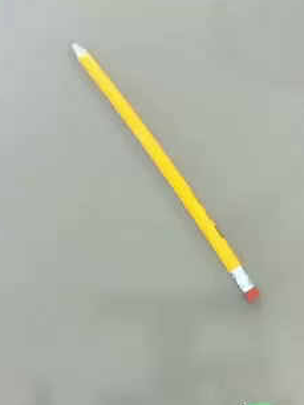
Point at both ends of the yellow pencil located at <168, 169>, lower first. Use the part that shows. <254, 300> and <73, 43>
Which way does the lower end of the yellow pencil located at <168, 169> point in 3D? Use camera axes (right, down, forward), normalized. x=0.53, y=0.80, z=-0.27
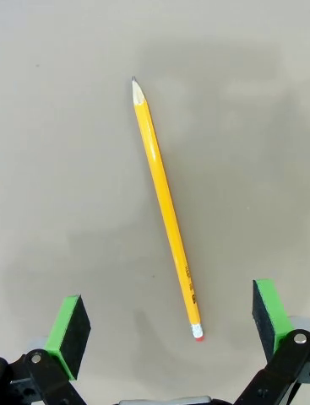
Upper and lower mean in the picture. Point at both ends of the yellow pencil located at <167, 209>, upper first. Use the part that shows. <133, 77> and <200, 340>
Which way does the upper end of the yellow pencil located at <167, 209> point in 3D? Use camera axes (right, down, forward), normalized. x=-0.25, y=-0.94, z=-0.25
